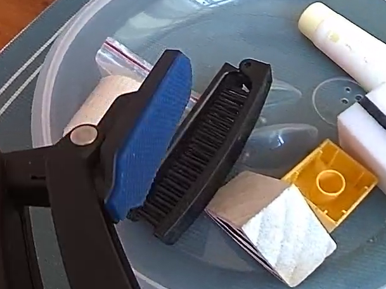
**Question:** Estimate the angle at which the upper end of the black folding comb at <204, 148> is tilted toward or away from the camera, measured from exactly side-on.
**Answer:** Away from the camera by 18°

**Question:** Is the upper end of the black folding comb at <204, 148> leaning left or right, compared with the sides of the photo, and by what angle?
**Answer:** Right by 30°

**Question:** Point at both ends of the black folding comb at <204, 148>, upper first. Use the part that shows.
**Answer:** <257, 57> and <153, 236>

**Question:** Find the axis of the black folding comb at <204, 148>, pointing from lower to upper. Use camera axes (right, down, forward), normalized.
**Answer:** [0.49, -0.82, 0.28]

